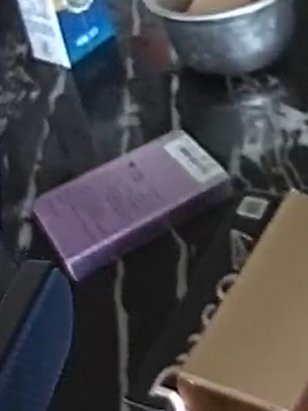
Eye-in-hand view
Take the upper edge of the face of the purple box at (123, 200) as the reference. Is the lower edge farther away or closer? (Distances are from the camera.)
Closer
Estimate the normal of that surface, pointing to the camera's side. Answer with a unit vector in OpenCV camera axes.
[-0.20, -0.68, -0.70]
